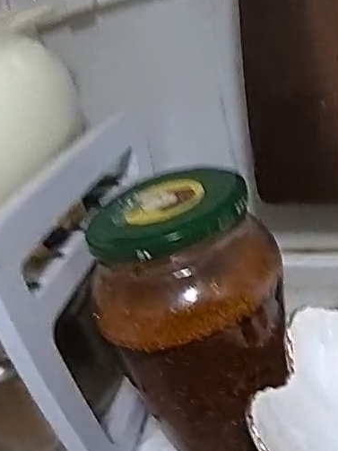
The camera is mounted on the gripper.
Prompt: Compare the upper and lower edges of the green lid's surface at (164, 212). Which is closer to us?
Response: the lower edge

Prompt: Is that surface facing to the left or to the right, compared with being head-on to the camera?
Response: to the left

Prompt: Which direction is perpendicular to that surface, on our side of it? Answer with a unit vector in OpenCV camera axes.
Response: [-0.26, -0.86, -0.43]

